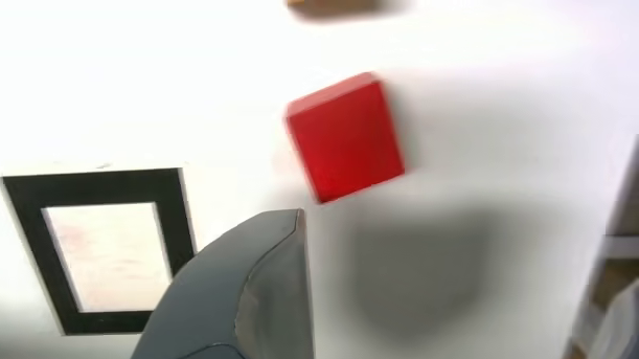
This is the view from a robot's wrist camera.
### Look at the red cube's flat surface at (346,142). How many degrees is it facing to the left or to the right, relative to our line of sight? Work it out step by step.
Normal (right, down, forward): x=0.07, y=0.28, z=-0.96
Result: Right by 7°.

